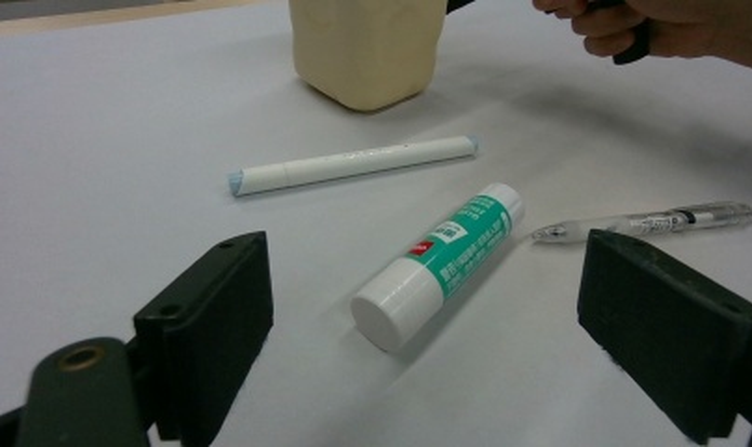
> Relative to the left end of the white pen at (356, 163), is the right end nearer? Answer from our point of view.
no
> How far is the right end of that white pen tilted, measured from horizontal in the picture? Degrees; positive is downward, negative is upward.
-10
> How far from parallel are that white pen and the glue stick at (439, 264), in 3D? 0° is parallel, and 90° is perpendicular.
25°
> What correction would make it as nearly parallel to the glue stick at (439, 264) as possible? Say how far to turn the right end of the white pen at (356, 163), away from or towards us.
turn it 17° away from us
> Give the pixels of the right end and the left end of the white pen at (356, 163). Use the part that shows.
(477, 143) and (229, 185)
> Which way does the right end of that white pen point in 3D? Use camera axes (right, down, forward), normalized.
x=0.92, y=-0.21, z=0.32
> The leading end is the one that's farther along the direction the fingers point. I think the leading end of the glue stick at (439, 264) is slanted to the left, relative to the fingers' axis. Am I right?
no
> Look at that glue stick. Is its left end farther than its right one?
no
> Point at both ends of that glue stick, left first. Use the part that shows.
(363, 334) and (516, 192)
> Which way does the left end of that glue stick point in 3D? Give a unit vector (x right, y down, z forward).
x=-0.68, y=0.49, z=-0.54
